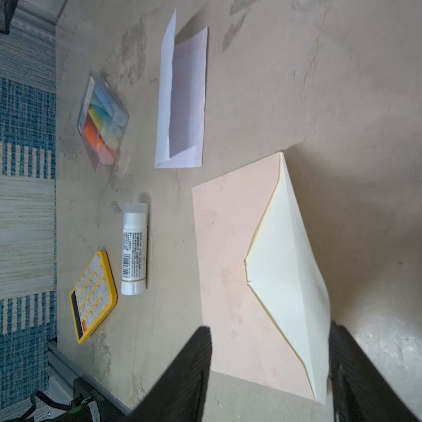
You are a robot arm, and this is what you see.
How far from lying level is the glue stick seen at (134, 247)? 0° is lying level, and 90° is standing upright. 1 degree
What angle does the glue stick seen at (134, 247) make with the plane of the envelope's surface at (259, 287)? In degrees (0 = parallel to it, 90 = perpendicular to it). 1 degree
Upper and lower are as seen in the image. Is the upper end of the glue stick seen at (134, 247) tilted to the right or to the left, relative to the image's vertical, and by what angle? to the right by 2 degrees
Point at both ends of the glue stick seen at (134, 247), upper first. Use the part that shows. (136, 202) and (133, 295)
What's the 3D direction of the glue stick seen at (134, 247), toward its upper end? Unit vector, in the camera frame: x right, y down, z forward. x=0.04, y=-1.00, z=-0.01
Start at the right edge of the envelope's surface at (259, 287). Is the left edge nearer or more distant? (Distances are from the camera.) more distant
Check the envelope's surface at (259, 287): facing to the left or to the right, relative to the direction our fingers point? to the left
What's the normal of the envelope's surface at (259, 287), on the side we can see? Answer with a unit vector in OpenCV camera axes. x=-0.77, y=0.00, z=-0.64
